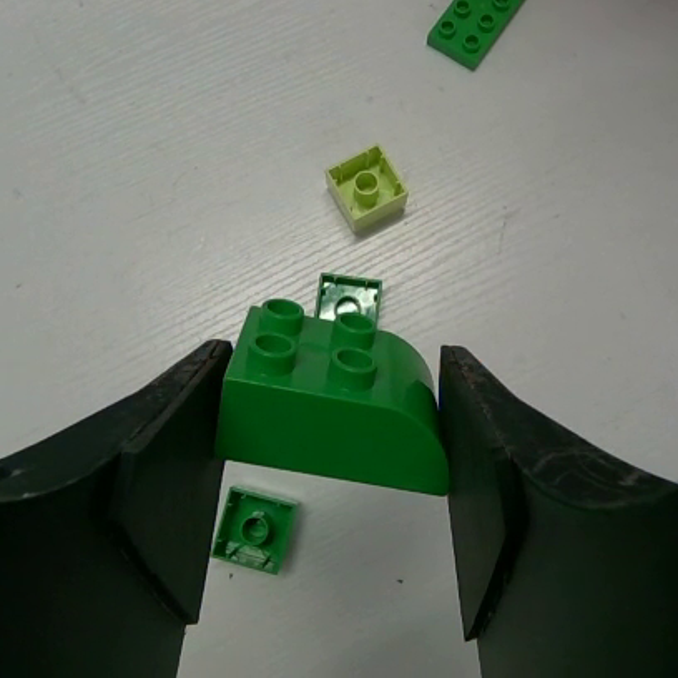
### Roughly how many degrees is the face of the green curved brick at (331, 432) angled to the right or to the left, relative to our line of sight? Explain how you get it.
Normal (right, down, forward): (-0.09, 0.48, -0.87)
Result: left by 7 degrees

